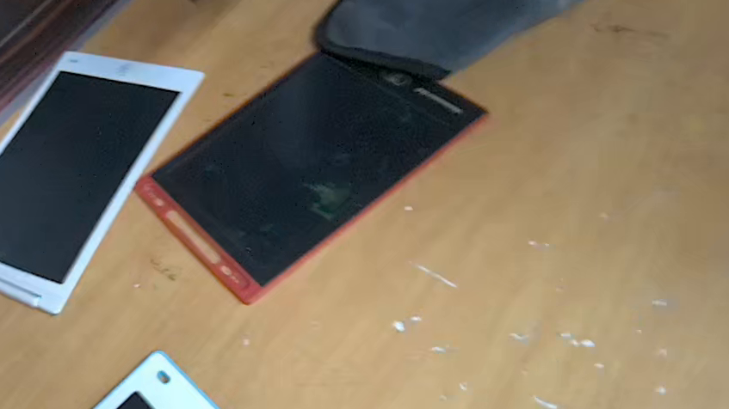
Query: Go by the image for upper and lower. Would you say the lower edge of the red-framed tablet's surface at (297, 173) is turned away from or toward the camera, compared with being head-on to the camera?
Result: toward
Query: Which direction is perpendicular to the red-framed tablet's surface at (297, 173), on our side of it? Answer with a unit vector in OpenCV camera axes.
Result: [0.06, -0.64, -0.77]
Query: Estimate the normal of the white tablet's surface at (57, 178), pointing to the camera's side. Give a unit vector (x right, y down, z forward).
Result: [0.07, -0.64, -0.77]
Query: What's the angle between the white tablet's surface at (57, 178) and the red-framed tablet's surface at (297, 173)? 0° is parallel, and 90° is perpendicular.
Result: 1 degree
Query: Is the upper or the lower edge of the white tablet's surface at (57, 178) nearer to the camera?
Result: lower
